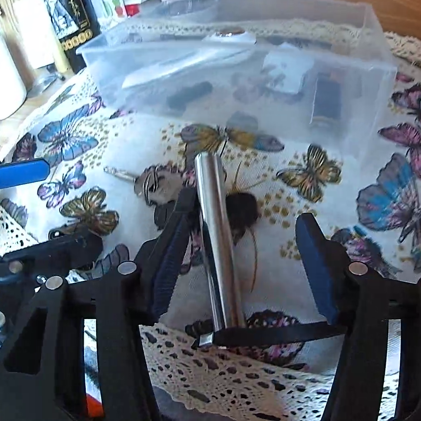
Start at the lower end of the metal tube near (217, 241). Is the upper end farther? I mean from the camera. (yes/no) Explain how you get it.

Ends: upper (207, 152); lower (229, 329)
Axis, lower to upper (right, down, forward): [-0.09, -0.91, 0.41]
Result: Yes

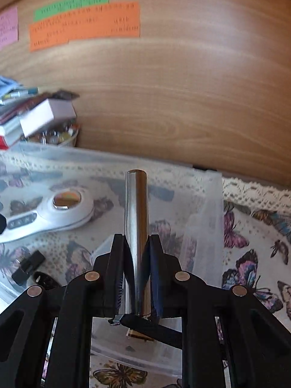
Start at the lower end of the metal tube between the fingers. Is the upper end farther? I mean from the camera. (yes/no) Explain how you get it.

Ends: upper (134, 169); lower (140, 317)
Axis, lower to upper (right, down, forward): [-0.05, -0.90, 0.43]
Result: Yes

